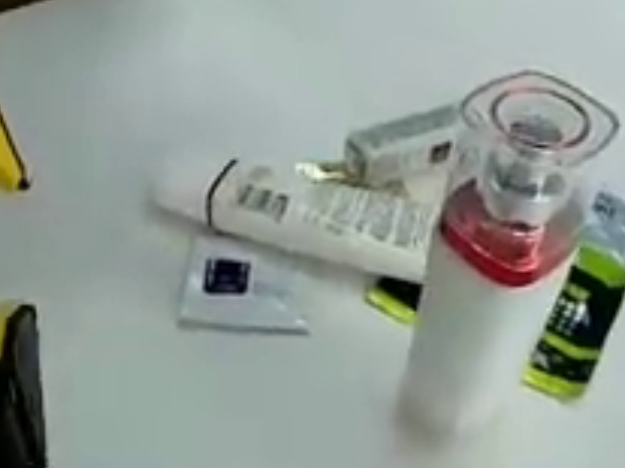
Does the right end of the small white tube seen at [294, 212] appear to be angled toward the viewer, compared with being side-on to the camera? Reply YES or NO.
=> YES
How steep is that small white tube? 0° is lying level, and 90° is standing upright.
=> 1°
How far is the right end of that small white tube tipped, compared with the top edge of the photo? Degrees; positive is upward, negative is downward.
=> -15
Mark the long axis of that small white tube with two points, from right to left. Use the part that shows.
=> [430, 246] and [159, 171]
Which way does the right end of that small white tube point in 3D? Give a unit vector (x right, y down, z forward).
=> x=0.95, y=0.25, z=-0.18
